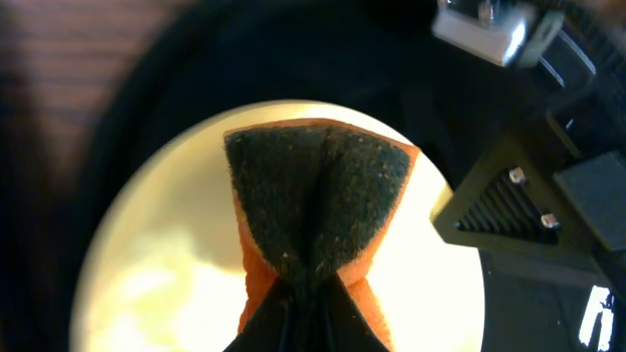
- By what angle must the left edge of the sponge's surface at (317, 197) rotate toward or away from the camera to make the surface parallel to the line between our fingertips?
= turn it toward the camera by 3°
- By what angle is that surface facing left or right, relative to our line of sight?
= left by 1°
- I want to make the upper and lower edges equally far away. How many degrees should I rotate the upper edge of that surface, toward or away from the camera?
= turn it toward the camera by 3°
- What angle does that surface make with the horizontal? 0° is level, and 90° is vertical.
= 18°
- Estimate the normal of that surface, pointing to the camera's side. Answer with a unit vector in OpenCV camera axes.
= (-0.02, -0.12, -0.99)
